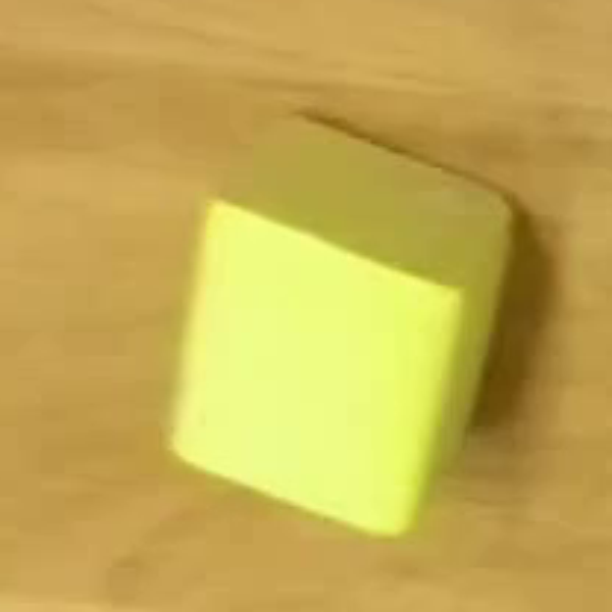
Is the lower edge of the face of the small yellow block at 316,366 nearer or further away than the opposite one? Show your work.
Normal (right, down, forward): x=-0.44, y=0.32, z=-0.84
Result: further away
